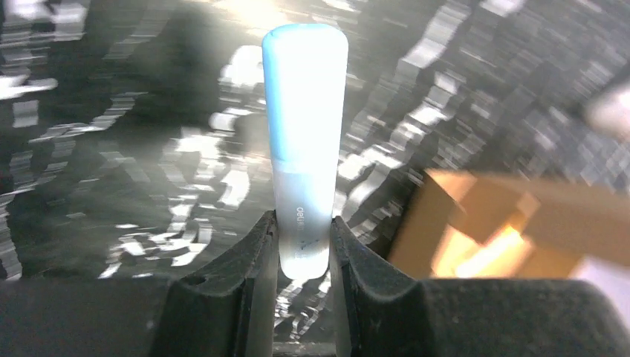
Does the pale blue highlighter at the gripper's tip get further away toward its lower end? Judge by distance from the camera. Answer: yes
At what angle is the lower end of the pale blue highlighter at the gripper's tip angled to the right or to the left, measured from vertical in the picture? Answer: 1 deg left
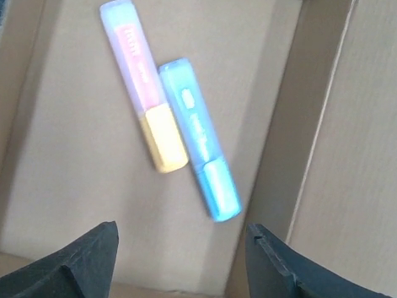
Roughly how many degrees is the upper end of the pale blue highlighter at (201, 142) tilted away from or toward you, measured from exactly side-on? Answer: 2 deg toward
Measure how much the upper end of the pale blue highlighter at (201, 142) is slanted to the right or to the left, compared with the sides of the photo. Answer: 20 deg left
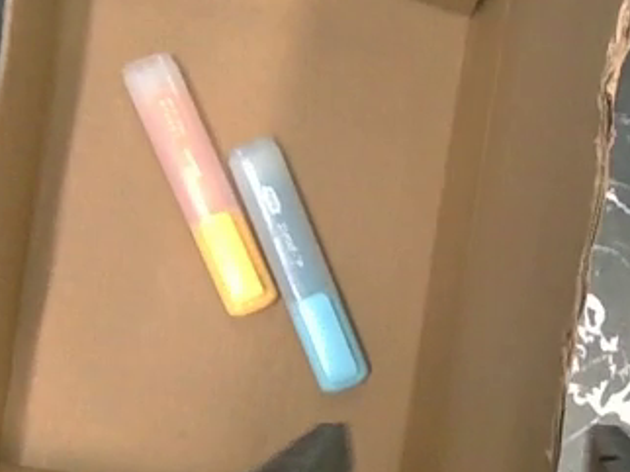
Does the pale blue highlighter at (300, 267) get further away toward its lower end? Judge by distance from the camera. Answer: no
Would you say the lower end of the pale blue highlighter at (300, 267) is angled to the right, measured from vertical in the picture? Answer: yes
